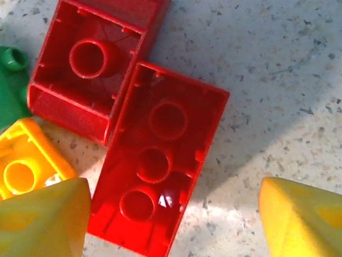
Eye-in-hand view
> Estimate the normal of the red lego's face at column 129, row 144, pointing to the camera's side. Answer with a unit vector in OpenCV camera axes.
[-0.11, 0.18, -0.98]
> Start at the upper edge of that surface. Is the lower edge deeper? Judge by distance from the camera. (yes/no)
yes
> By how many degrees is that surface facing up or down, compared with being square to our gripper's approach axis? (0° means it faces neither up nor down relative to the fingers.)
24° up
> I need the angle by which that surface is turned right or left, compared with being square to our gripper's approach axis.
7° left
